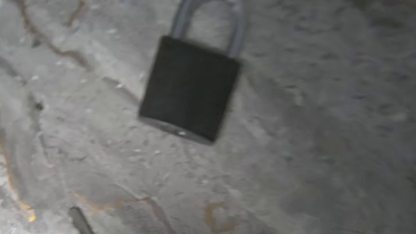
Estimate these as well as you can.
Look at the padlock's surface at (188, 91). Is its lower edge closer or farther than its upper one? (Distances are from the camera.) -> Closer
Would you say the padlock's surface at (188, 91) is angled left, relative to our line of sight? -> No
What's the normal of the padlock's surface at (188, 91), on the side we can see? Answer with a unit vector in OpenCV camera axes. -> x=0.21, y=-0.22, z=-0.95
